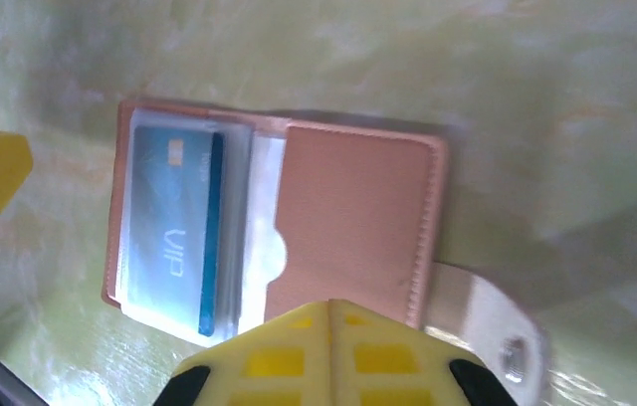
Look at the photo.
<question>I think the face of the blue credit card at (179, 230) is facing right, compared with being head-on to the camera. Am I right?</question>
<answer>No.</answer>
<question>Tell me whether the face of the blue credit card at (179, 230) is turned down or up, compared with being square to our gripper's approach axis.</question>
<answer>Up.</answer>
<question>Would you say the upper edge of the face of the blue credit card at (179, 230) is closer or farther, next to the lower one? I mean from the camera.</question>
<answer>Closer.</answer>
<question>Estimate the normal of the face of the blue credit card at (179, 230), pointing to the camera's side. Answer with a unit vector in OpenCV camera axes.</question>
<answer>x=-0.44, y=0.12, z=-0.89</answer>
